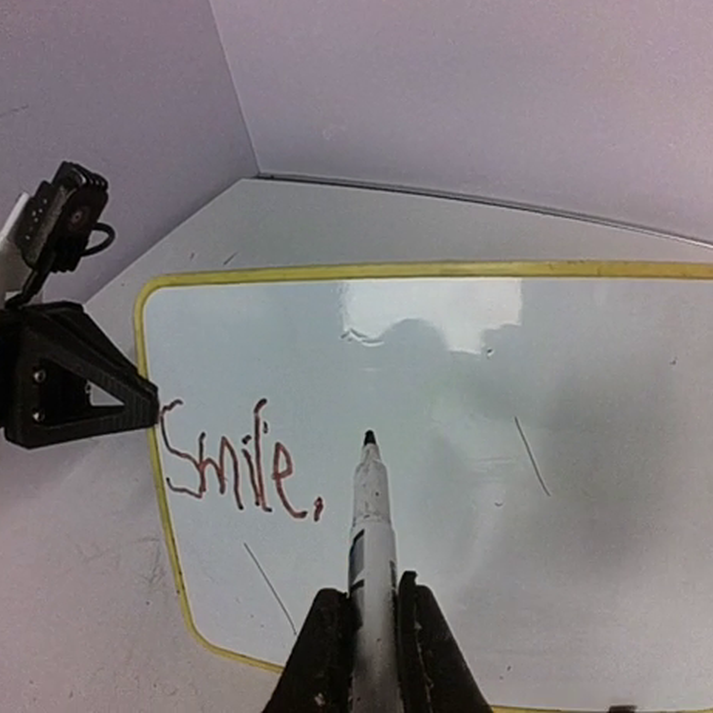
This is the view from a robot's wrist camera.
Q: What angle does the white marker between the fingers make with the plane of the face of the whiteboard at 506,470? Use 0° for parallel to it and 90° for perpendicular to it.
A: 70 degrees
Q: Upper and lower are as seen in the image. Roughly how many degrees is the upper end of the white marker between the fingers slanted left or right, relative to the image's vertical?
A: 1 degree left
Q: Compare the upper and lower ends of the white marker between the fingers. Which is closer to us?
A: the lower end
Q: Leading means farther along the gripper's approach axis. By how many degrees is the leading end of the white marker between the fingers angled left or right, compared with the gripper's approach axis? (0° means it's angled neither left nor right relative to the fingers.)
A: 0 degrees
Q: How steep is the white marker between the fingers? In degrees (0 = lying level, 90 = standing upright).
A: 26 degrees
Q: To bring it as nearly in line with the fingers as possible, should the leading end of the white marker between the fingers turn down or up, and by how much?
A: turn it 11 degrees up
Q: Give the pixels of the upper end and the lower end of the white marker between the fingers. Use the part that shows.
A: 371,430 and 375,712
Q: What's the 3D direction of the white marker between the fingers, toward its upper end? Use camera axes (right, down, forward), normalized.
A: x=0.02, y=-0.29, z=0.96
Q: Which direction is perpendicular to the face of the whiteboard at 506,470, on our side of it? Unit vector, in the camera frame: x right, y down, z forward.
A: x=-0.35, y=0.18, z=-0.92
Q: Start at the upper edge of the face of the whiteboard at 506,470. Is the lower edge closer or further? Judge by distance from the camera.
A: further
